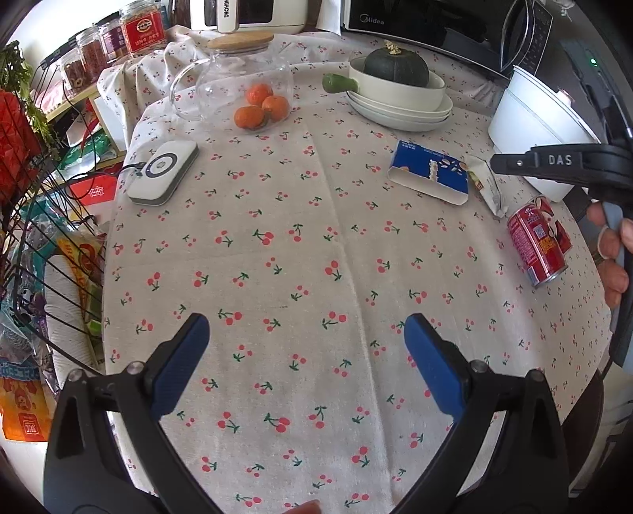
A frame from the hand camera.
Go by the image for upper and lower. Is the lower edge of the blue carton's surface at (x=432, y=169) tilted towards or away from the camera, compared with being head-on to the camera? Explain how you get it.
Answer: Normal (right, down, forward): x=-0.04, y=-0.46, z=-0.89
Result: Towards the camera
